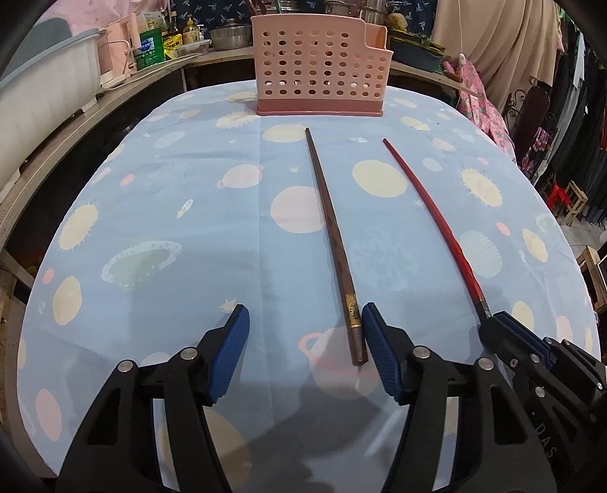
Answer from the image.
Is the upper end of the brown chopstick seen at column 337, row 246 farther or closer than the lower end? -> farther
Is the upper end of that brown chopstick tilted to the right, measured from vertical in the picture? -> no
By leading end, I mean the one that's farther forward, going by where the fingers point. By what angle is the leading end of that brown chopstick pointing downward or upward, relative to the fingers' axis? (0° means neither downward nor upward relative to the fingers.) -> 39° upward
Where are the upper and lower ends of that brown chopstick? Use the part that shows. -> column 306, row 128 and column 361, row 365
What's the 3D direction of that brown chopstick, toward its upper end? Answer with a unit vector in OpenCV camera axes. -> x=-0.11, y=-0.81, z=0.58
